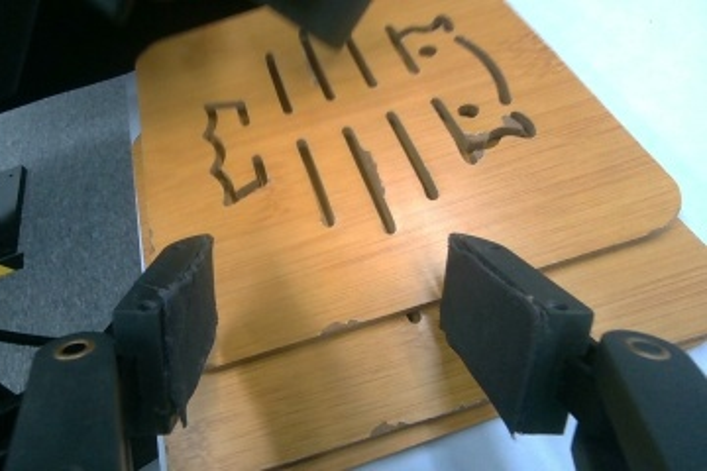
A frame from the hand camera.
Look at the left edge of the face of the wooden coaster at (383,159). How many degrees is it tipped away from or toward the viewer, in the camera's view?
1° away from the viewer
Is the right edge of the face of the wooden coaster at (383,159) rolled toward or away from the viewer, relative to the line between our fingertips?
toward the viewer
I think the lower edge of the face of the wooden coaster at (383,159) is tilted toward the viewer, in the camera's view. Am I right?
yep
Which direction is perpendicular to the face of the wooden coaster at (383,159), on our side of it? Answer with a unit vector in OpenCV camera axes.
[-0.06, -0.52, -0.85]
